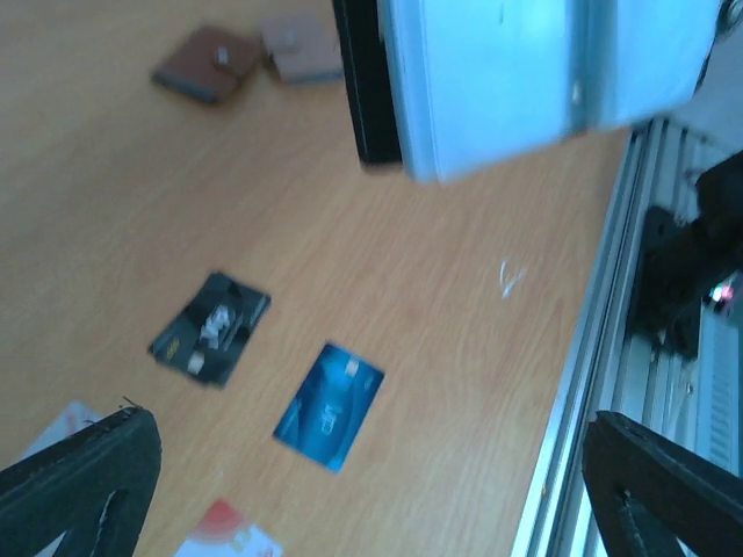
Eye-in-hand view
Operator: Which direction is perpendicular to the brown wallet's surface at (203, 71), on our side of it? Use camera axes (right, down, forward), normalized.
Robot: x=0.22, y=-0.48, z=-0.85
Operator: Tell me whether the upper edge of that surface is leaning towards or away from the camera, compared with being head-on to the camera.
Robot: Away from the camera
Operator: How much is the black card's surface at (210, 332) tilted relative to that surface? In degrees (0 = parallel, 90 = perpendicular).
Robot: 2°
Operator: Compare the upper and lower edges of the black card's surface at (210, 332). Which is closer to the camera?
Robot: The lower edge
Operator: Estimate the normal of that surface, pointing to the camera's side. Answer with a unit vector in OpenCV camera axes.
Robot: x=0.24, y=-0.50, z=-0.84
